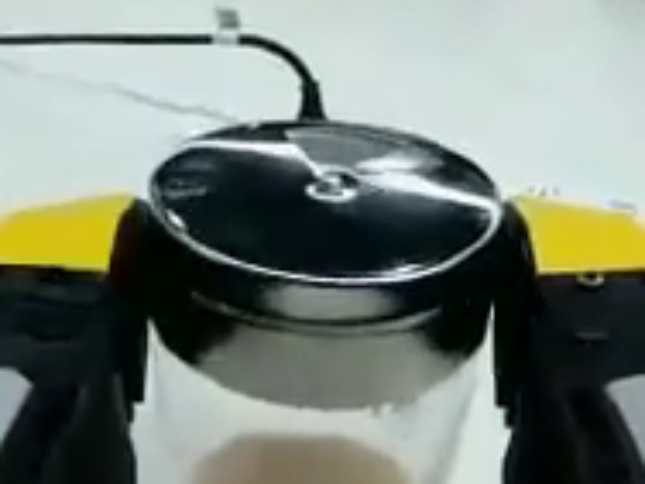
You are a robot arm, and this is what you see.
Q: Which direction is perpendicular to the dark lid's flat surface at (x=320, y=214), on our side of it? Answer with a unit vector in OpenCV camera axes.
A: x=0.06, y=-0.78, z=-0.62
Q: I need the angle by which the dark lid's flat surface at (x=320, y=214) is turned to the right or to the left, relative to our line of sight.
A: to the right by 6°
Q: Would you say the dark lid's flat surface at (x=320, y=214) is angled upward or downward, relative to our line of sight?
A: upward
